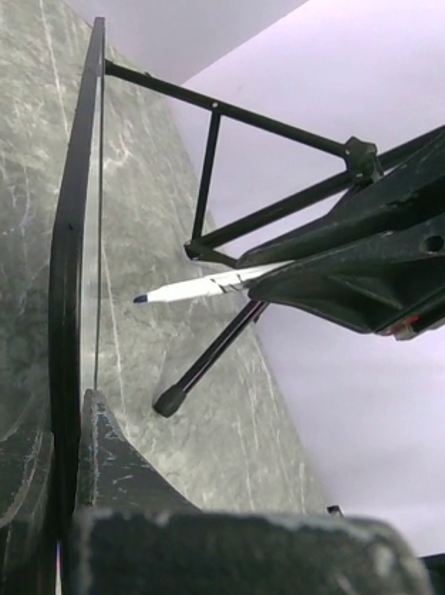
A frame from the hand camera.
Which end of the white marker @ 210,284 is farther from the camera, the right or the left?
The right end
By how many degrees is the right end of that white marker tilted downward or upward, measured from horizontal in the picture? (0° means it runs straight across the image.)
13° upward
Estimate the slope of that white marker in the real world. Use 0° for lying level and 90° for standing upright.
53°
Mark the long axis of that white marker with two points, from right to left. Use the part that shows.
291,266 and 134,302
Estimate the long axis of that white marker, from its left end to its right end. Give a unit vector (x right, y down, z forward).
x=0.92, y=-0.21, z=0.33
